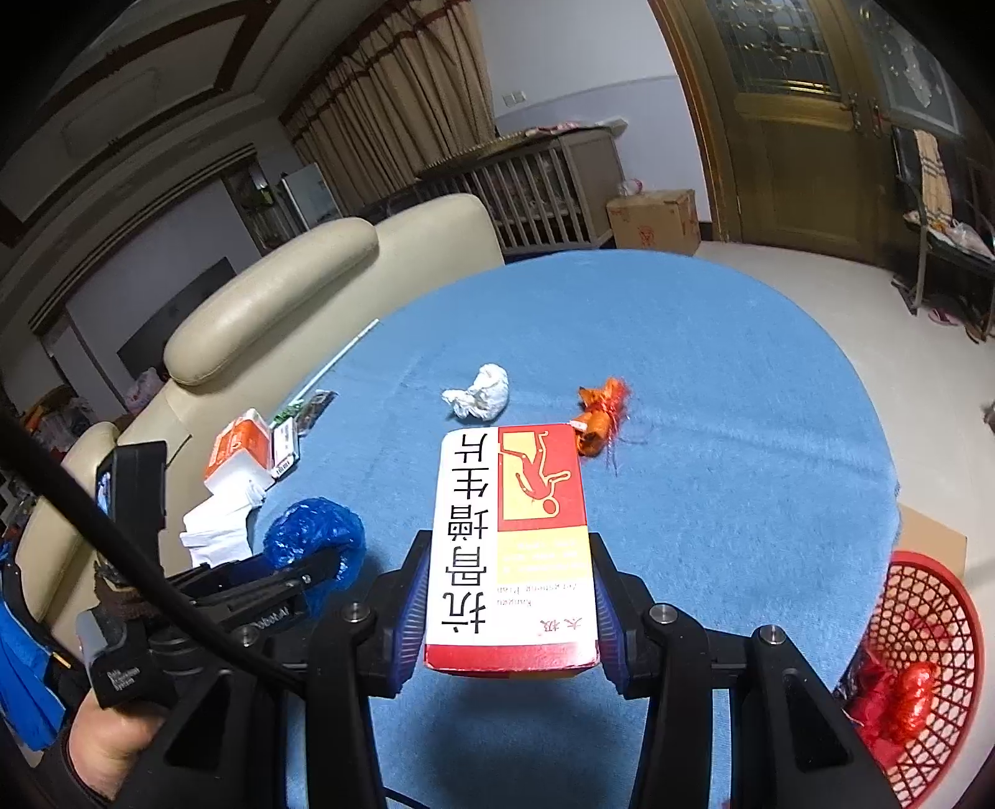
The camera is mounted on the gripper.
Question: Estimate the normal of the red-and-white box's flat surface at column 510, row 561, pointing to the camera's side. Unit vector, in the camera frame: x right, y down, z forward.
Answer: x=-0.11, y=-0.65, z=-0.75

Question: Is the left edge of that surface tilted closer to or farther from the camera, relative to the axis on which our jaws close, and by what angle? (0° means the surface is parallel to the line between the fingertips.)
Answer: farther by 6°

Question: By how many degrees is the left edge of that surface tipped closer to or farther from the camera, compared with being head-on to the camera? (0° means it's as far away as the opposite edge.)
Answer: farther by 5°

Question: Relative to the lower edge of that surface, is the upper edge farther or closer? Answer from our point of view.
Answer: farther

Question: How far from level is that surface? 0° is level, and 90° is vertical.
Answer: 17°

